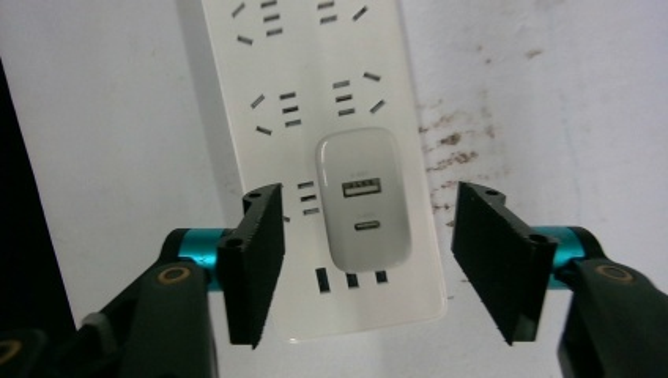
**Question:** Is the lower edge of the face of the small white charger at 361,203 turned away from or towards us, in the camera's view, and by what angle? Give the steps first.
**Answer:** Normal (right, down, forward): (-0.06, 0.08, -0.99)
Result: 7° away.

